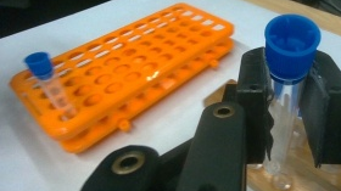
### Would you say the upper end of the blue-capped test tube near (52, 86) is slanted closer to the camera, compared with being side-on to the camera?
yes

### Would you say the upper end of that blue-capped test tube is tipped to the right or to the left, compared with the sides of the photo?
left

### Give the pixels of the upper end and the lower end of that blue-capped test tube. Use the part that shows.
(32, 54) and (71, 117)

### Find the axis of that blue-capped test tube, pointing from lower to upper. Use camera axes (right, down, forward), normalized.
(-0.09, -0.61, -0.78)

